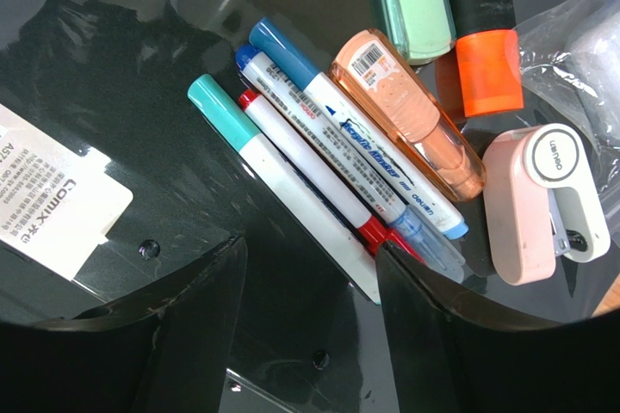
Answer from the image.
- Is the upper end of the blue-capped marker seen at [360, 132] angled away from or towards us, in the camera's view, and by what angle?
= 6° towards
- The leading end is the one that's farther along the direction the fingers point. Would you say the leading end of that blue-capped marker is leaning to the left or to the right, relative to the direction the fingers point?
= left
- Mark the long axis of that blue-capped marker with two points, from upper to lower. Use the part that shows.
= [255, 24] and [461, 236]
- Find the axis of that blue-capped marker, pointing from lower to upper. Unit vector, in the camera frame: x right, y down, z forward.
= (-0.71, -0.69, -0.13)
